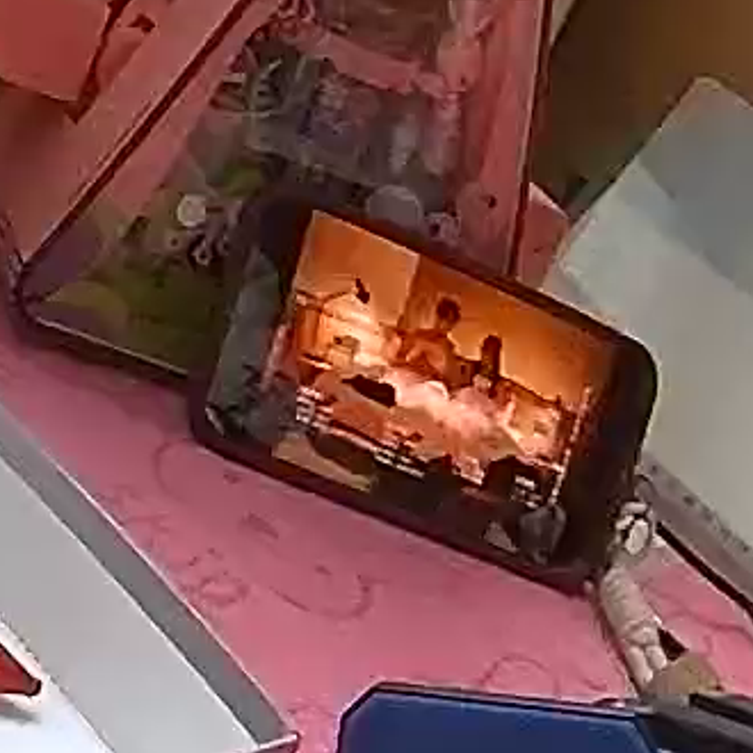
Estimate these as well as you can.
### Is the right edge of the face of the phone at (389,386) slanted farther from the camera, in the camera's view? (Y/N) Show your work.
Normal (right, down, forward): x=0.43, y=0.11, z=-0.90
Result: Y

